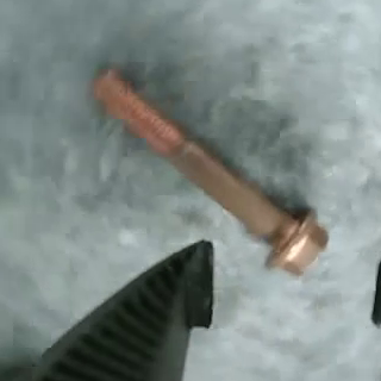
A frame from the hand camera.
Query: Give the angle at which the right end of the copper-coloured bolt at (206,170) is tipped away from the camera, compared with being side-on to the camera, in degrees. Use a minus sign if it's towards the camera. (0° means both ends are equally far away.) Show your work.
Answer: Ends: right (315,259); left (93,79)
Axis, left to right (right, down, forward): (0.78, 0.63, 0.03)
Result: 2
